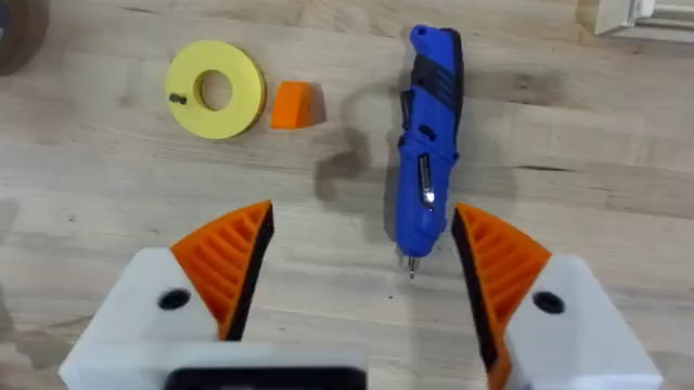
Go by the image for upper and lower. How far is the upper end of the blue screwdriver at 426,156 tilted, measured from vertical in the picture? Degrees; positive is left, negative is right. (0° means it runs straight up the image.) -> -7
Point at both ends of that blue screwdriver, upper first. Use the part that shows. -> 442,26 and 412,278
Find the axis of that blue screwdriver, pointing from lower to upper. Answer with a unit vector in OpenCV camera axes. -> x=0.09, y=-0.98, z=-0.15
